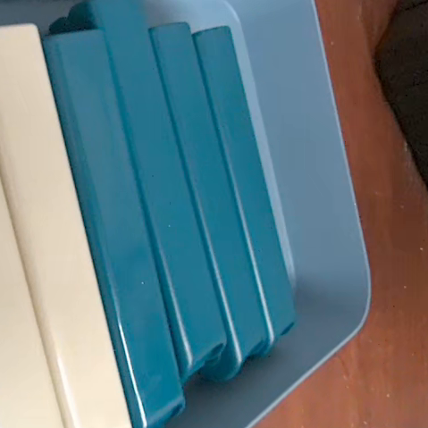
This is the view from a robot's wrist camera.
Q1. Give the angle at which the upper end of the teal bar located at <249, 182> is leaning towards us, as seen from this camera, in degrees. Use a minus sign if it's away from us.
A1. 10

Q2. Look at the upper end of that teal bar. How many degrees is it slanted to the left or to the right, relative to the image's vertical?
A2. Left by 14°

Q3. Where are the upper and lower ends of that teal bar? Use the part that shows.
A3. <210, 29> and <288, 338>

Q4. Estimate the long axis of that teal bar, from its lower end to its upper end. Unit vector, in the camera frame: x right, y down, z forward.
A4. x=-0.26, y=-0.95, z=-0.20

